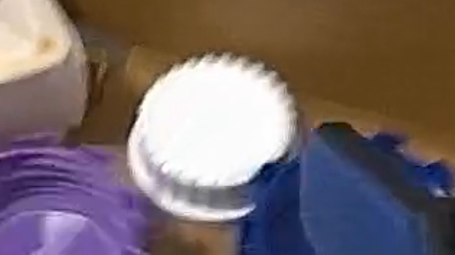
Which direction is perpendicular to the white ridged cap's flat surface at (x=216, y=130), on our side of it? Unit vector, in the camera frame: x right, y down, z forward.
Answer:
x=0.00, y=-0.55, z=-0.84
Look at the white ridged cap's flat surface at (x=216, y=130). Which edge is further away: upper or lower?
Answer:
Upper.
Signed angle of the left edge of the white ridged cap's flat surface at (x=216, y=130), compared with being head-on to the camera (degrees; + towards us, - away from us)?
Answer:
0
